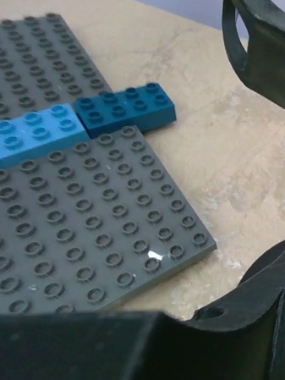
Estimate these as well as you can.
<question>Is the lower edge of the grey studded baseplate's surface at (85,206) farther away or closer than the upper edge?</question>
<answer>closer</answer>
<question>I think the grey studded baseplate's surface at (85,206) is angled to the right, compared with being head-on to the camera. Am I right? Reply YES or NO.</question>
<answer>NO</answer>
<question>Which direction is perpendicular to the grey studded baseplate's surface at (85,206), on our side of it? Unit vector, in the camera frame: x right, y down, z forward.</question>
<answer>[-0.22, -0.56, -0.80]</answer>
